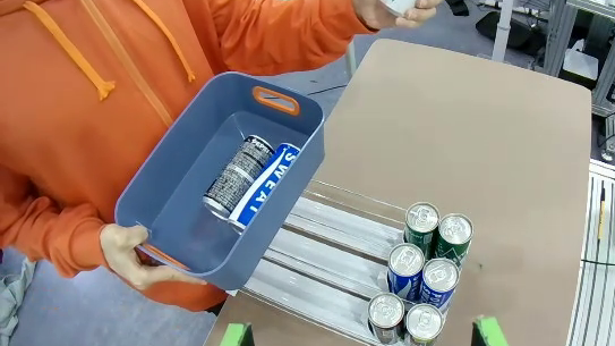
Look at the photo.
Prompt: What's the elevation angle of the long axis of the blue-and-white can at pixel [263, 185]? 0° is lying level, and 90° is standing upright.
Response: 3 deg

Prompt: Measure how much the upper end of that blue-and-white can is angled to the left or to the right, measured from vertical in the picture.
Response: Right by 36 deg

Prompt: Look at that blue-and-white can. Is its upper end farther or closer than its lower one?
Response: Farther

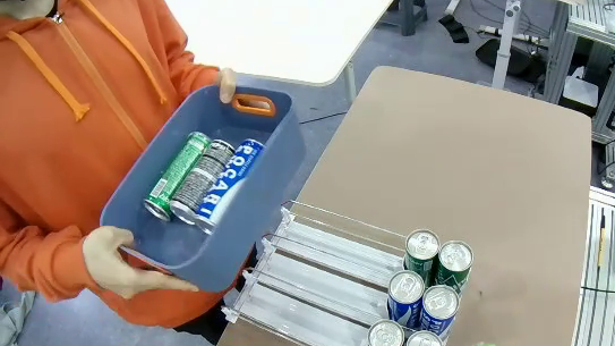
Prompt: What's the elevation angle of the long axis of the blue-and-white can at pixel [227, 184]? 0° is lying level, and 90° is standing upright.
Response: 0 deg

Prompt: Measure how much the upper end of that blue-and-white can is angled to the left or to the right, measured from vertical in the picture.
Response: Right by 33 deg

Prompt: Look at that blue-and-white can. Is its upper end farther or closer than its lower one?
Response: Farther

